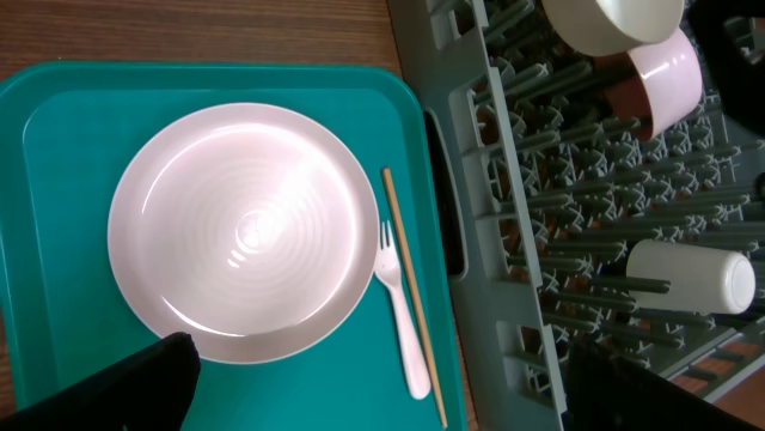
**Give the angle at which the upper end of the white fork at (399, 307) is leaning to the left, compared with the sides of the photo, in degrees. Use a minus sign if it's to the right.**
14

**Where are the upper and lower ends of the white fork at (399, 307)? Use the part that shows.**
(378, 224) and (423, 398)

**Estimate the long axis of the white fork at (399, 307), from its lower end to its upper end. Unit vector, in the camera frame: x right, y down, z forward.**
(-0.25, -0.97, -0.04)

